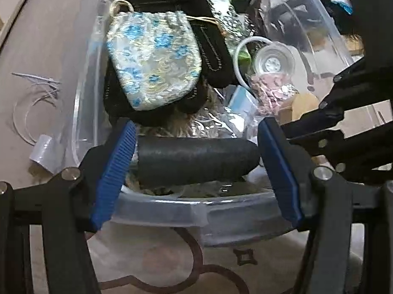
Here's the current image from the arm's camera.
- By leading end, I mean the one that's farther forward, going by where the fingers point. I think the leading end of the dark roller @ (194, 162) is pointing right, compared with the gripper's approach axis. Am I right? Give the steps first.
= Ends: right (260, 155); left (128, 164)
Axis, left to right (right, down, forward): [0.95, -0.05, 0.30]
Fingers: [-0.02, -0.57, 0.82]
Result: yes
